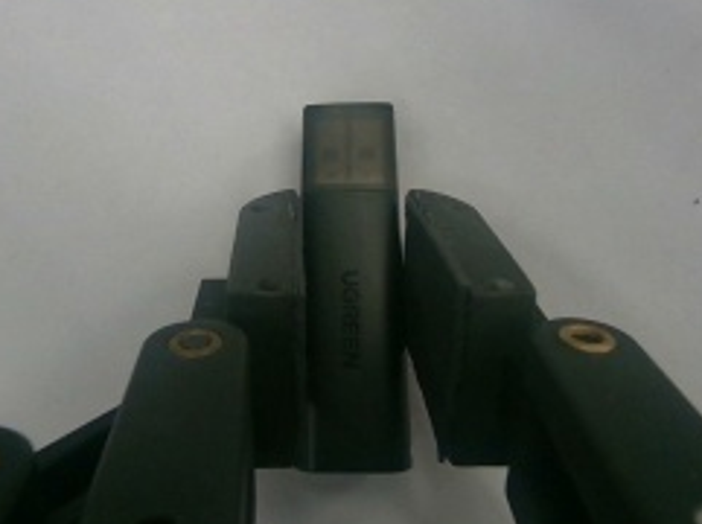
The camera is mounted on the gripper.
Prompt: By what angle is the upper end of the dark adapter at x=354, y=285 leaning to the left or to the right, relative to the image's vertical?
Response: 2 deg left

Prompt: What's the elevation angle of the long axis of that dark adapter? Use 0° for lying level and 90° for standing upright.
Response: 4 deg

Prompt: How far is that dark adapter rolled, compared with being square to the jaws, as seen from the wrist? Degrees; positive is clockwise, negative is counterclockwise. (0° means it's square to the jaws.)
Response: -1

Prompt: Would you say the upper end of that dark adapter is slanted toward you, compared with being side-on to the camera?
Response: no

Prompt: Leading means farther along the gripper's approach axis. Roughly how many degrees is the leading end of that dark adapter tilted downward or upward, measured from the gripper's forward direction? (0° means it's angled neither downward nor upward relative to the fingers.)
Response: 58 deg up

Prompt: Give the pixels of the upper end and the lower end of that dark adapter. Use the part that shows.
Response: x=348, y=104 and x=361, y=470

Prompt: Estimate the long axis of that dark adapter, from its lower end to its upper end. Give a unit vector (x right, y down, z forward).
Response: x=-0.03, y=-0.97, z=0.24

